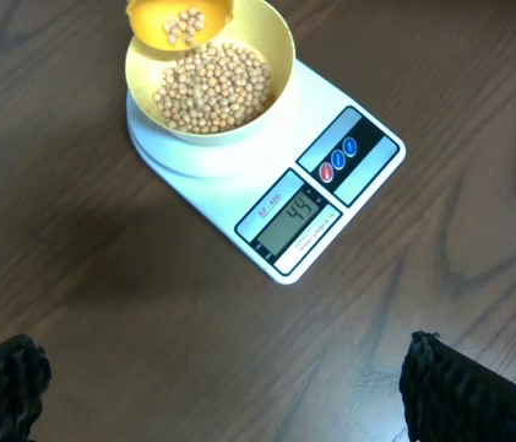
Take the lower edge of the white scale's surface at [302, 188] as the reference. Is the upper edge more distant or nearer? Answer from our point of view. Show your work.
Normal (right, down, forward): (0.05, -0.19, -0.98)
Result: more distant
